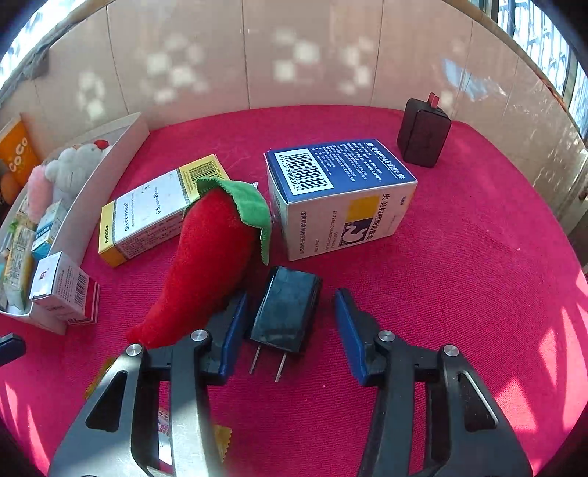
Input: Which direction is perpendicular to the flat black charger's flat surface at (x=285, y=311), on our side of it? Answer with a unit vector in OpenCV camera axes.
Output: x=0.00, y=-0.58, z=-0.82
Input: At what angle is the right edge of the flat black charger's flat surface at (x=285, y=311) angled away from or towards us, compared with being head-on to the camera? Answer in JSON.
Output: {"direction": "towards", "degrees": 2}
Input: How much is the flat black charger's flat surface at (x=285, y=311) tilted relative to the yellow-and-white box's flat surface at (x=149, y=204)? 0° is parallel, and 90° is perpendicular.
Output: 1°
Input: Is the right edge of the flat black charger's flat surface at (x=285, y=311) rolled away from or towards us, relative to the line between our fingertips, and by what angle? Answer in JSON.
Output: {"direction": "towards", "degrees": 1}
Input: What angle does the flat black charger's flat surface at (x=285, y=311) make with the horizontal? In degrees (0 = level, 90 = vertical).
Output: 1°
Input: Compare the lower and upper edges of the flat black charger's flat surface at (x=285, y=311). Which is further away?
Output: upper
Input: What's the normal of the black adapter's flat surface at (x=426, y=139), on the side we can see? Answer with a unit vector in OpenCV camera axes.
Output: x=-0.17, y=0.78, z=-0.60
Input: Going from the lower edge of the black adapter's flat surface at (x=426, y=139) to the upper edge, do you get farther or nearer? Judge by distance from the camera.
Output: nearer
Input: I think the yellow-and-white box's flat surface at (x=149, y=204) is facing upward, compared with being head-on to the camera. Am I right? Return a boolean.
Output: true
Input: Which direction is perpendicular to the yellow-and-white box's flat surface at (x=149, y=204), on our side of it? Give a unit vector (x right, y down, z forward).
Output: x=0.01, y=-0.58, z=-0.81
